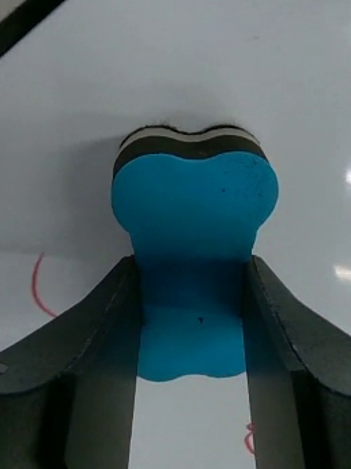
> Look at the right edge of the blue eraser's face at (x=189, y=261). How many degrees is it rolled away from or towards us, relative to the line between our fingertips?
Away from us by 3°
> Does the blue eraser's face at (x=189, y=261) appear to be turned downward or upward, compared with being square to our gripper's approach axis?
Upward
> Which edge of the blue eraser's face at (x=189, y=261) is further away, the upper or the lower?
The lower edge
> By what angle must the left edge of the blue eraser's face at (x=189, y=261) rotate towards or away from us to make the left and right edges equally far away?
Turn it away from us by 2°
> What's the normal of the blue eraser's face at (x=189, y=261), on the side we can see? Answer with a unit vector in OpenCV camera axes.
[0.00, 0.49, -0.87]
